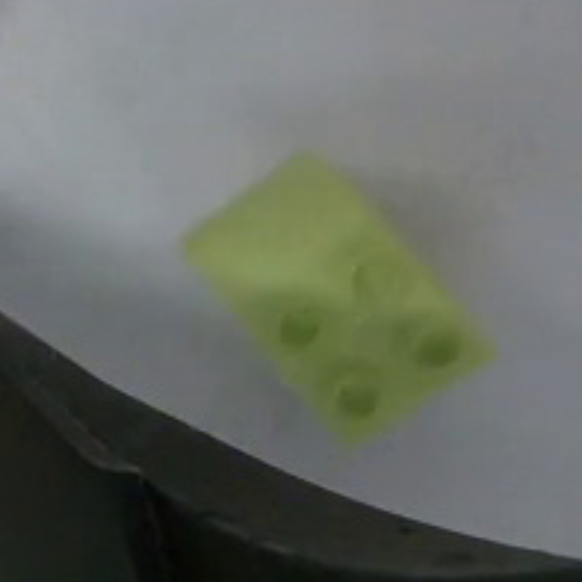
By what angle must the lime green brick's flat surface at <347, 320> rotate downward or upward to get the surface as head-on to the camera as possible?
turn it upward by 6 degrees

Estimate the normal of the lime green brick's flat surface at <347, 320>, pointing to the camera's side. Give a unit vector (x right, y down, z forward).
(0.08, 0.09, -0.99)

